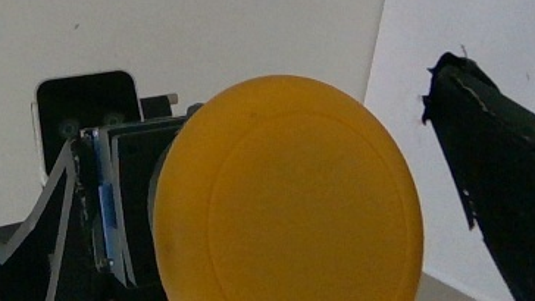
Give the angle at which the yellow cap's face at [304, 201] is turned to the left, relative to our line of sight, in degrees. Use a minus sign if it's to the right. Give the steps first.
Normal (right, down, forward): x=0.38, y=0.07, z=-0.92
Result: -26
